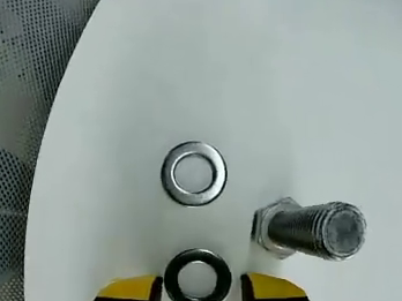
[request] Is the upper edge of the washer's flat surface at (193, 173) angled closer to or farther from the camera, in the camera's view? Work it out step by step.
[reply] Normal (right, down, forward): (0.01, -0.29, -0.96)
Result: Farther
